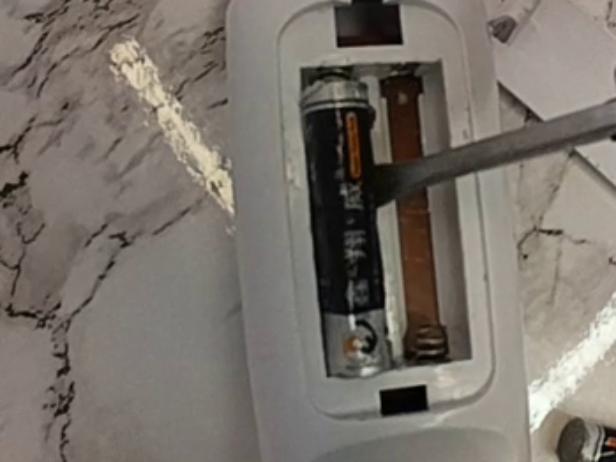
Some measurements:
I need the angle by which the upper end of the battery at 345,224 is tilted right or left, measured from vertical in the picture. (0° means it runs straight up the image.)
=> 4 degrees left
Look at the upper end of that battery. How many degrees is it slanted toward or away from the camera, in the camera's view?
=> 5 degrees away
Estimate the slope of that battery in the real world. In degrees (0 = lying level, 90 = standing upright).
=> 1 degree
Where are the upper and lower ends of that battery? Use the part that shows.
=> 335,70 and 358,377
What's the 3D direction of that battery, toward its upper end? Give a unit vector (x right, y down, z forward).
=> x=-0.07, y=-0.99, z=0.07
